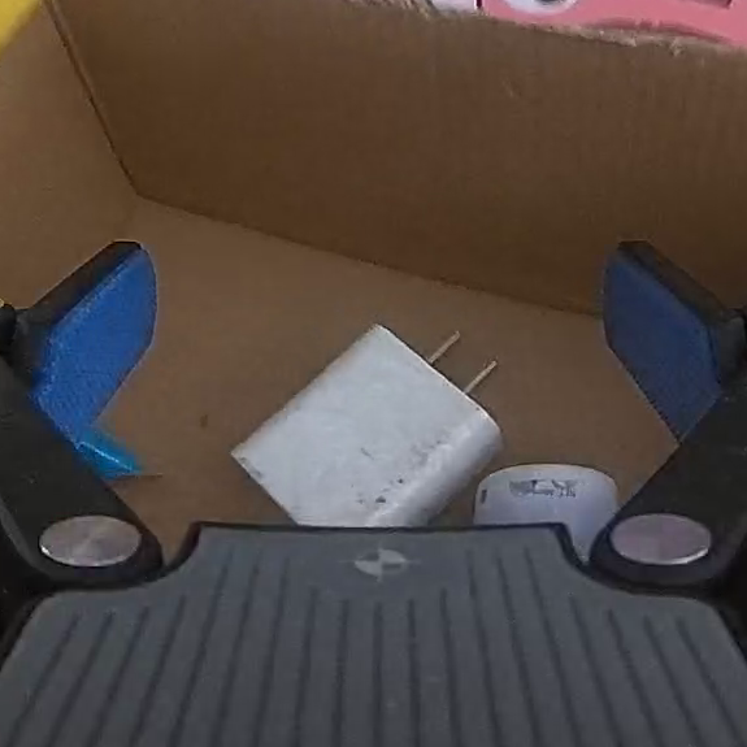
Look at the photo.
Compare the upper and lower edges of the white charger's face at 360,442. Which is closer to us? lower
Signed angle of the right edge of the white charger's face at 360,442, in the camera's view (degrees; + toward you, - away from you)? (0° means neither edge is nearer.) 8
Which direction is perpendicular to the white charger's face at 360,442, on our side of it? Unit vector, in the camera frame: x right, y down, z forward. x=-0.11, y=-0.36, z=-0.92
